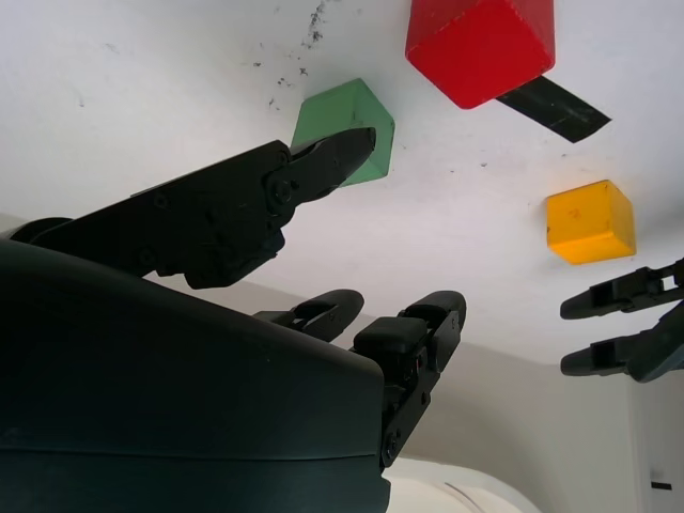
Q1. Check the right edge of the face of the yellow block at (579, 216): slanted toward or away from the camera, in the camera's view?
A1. toward the camera

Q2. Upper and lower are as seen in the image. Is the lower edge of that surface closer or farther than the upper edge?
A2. closer

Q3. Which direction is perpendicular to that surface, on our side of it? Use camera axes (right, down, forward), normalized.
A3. [-0.83, -0.30, -0.46]

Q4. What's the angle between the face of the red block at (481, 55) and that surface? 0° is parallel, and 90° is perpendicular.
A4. 88 degrees

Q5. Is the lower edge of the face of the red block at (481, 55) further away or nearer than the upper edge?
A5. further away

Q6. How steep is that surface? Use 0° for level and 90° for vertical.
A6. 3 degrees

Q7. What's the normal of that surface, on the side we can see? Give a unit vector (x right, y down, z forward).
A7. [-0.19, 0.93, -0.33]

